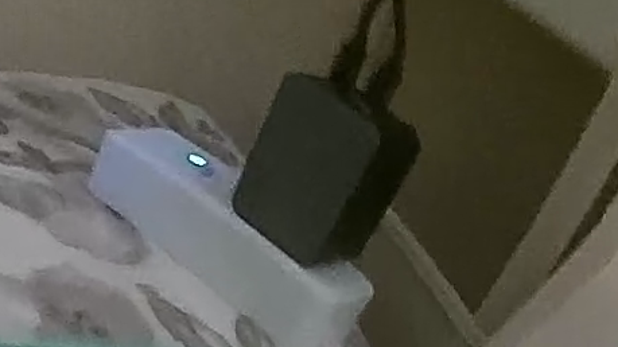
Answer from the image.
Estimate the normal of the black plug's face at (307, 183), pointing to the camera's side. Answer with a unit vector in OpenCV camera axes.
(-0.44, 0.07, -0.89)
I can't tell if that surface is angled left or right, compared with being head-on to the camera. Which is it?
Left
